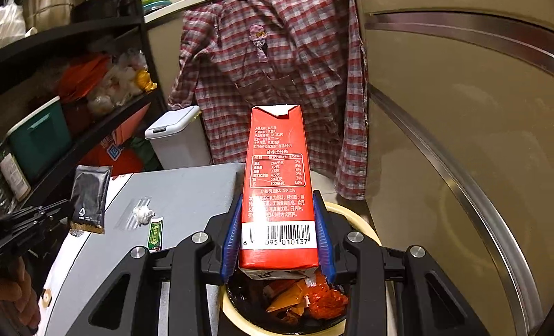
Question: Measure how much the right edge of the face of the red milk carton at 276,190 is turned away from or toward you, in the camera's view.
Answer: Toward me by 2 degrees

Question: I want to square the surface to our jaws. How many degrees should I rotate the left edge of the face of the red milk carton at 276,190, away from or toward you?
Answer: Turn it toward me by 2 degrees

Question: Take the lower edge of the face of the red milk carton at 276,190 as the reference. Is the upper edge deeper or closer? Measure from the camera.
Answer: Deeper

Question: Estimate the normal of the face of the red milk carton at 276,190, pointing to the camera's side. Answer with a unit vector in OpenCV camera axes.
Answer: [-0.03, -0.58, -0.82]

